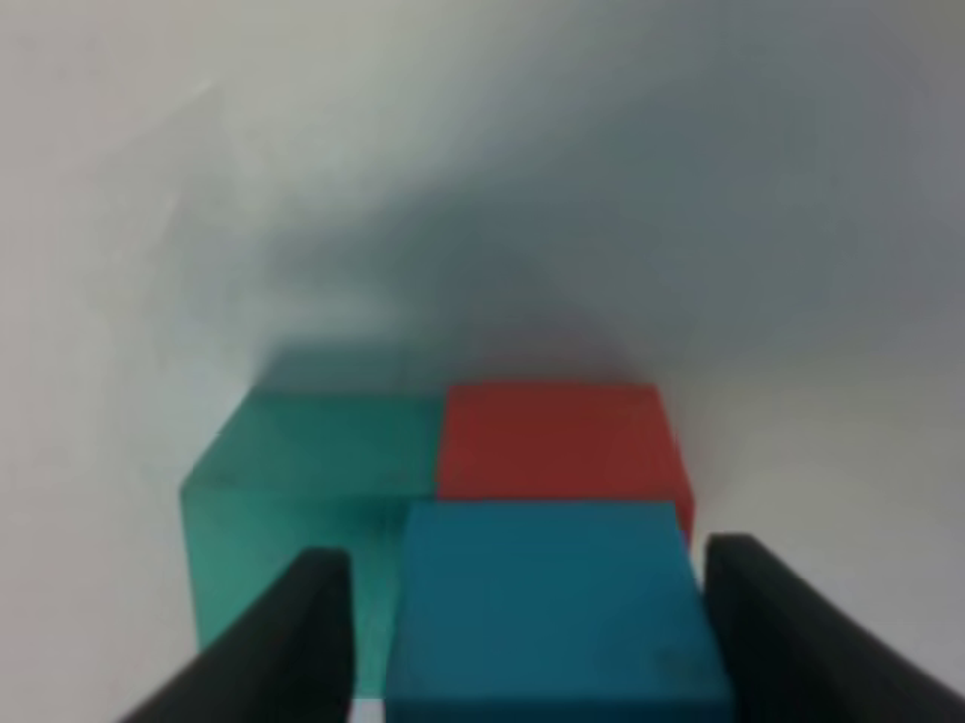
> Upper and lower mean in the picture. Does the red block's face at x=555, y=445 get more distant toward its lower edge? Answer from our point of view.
no
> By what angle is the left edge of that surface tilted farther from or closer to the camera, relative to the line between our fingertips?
2 degrees farther from the camera
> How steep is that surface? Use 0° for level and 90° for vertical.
83 degrees
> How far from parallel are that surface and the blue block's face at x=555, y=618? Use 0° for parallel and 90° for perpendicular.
4 degrees
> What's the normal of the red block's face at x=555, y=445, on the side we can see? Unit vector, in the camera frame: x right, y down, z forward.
x=-0.01, y=-0.91, z=-0.42
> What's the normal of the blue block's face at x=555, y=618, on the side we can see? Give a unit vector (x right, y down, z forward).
x=0.02, y=-0.88, z=-0.48
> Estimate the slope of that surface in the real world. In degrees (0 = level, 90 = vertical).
79 degrees
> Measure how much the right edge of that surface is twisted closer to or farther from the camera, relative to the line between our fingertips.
0 degrees
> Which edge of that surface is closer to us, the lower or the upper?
the lower edge
